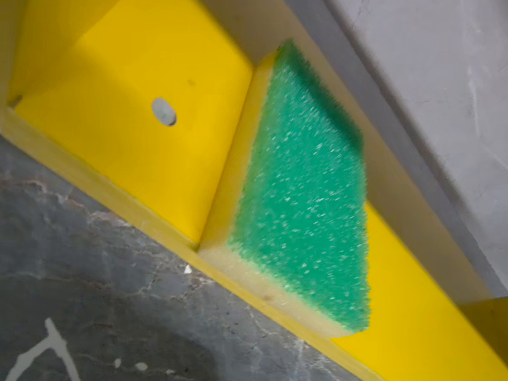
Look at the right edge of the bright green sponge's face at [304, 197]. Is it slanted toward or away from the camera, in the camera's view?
Away from the camera.

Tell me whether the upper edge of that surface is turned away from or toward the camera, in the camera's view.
Away from the camera.

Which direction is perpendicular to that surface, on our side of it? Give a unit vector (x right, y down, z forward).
[0.66, -0.41, -0.63]

